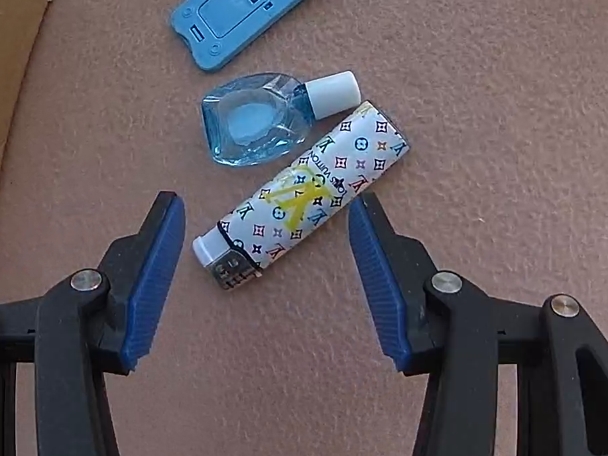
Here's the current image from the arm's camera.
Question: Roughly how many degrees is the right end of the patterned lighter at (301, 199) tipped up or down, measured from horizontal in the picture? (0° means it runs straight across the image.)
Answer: 40° up

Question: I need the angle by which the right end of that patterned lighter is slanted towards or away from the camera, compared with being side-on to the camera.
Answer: 8° towards

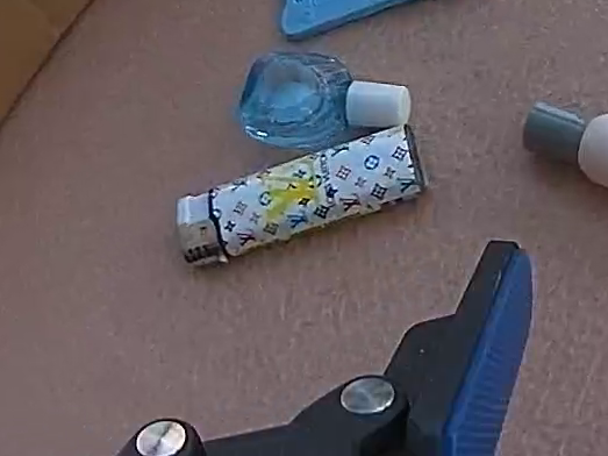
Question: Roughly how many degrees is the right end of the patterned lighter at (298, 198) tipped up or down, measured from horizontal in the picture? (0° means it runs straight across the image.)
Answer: 19° up

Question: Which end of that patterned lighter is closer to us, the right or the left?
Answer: right

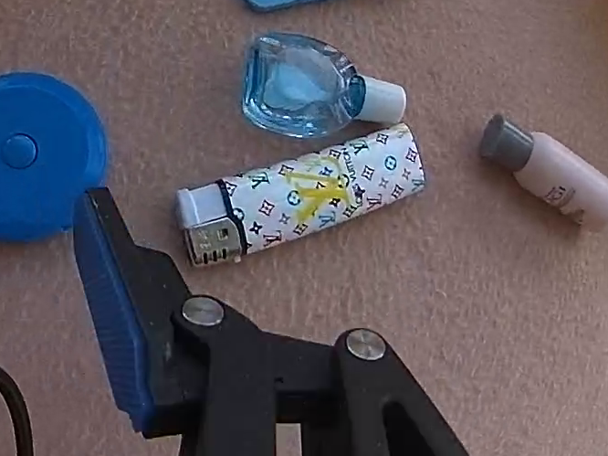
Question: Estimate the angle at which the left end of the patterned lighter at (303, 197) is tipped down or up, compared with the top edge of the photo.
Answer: 19° down

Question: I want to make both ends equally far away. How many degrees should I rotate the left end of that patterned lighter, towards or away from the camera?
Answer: turn it 22° away from the camera

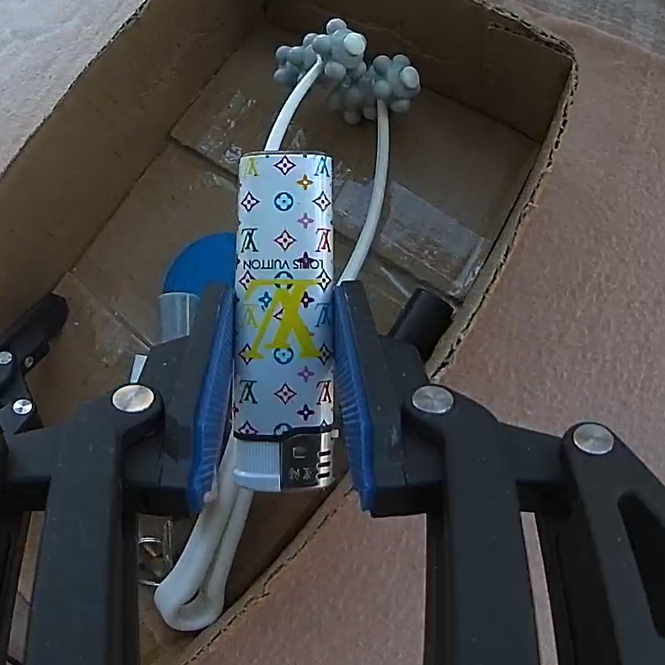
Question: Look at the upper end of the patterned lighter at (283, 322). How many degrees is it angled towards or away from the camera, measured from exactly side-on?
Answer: 2° away

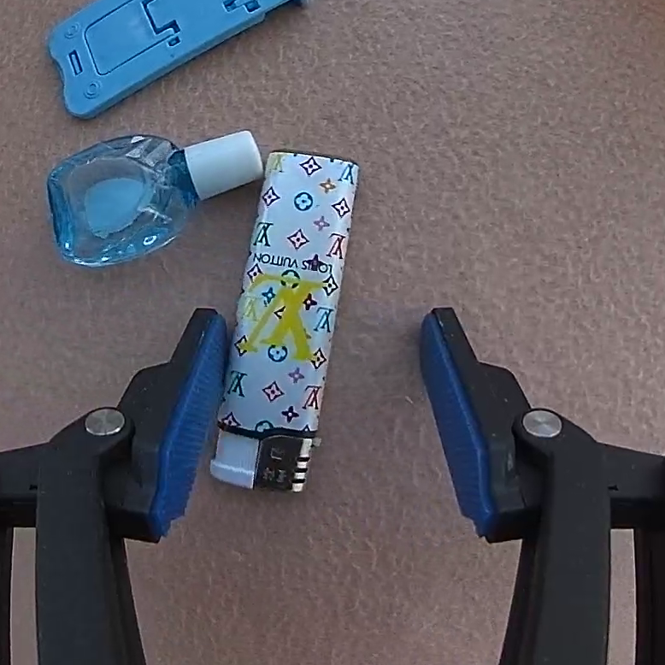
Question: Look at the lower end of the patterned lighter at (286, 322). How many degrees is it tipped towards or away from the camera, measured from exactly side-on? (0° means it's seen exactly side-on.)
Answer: 0°

